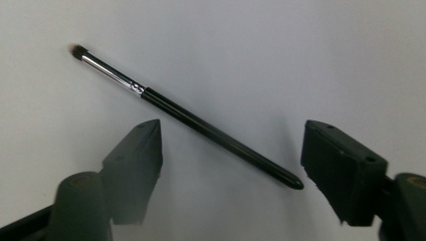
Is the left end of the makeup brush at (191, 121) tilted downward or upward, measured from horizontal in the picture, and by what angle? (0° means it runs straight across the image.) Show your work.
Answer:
Ends: left (70, 47); right (303, 187)
Result: 31 degrees up
